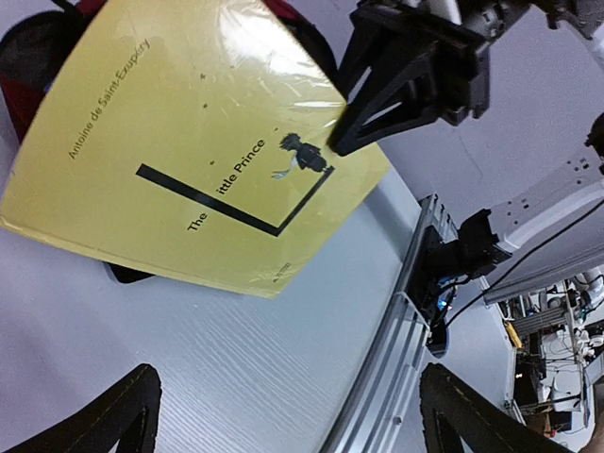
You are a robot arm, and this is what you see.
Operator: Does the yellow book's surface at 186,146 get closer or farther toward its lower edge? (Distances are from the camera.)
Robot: Farther.
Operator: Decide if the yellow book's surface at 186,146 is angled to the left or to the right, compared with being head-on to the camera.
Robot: Right.
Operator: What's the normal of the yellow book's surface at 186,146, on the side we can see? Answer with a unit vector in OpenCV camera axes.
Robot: x=0.51, y=0.60, z=-0.62
